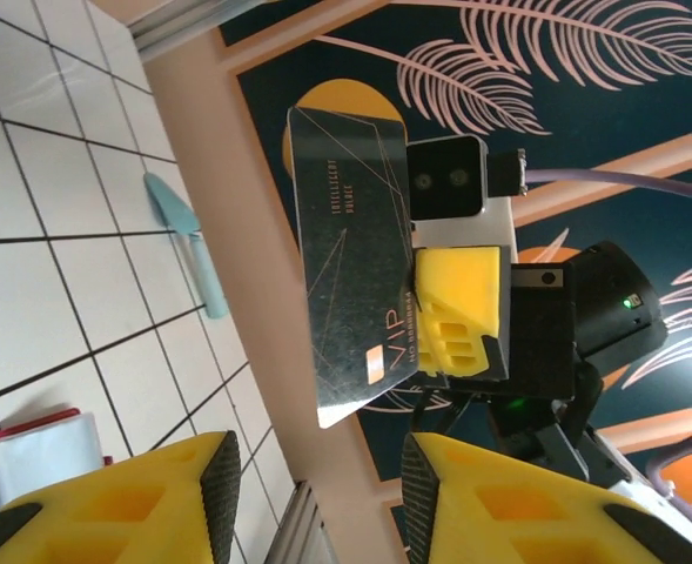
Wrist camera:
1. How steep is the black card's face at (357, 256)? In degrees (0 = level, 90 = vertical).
37°
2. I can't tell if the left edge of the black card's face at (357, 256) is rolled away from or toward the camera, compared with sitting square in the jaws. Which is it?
toward the camera
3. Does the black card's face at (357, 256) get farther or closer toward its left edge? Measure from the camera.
closer
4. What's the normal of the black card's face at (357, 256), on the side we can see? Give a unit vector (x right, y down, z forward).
x=0.77, y=0.05, z=-0.64
